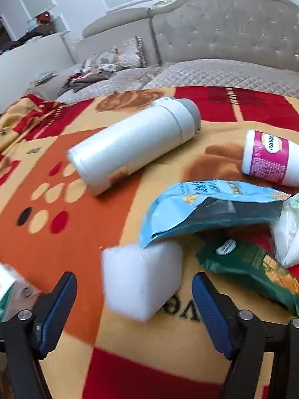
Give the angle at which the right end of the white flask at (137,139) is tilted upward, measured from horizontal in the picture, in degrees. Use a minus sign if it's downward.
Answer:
29
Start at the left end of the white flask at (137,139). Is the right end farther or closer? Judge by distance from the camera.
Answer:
Farther.
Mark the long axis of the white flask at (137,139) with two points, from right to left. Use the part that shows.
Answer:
(198,109) and (78,175)
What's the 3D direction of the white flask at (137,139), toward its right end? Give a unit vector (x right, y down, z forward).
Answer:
x=0.80, y=-0.55, z=0.24
